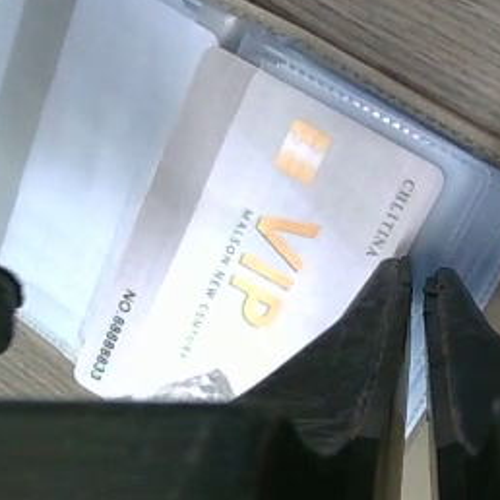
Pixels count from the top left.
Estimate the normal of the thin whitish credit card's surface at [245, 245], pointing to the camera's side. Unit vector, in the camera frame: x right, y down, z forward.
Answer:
[-0.48, 0.22, -0.85]
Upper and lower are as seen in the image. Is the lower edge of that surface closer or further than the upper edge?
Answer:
further
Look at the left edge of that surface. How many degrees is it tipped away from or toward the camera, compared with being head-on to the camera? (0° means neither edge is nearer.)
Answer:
away by 30 degrees
